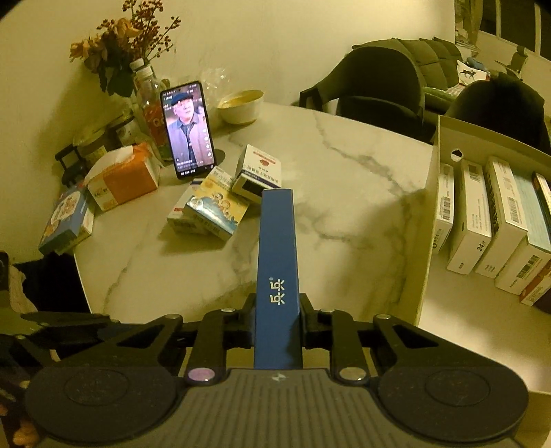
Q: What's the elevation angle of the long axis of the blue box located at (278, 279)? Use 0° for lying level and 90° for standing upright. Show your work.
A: Ends: upper (279, 188); lower (278, 369)
Axis, lower to upper (right, down, forward): [0.02, -0.67, 0.74]
Up: [-0.16, -0.69, -0.71]
Result: 4 deg
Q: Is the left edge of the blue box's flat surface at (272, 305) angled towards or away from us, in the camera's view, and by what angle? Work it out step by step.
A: Normal (right, down, forward): [-0.02, -0.76, -0.65]
Result: away by 2 deg
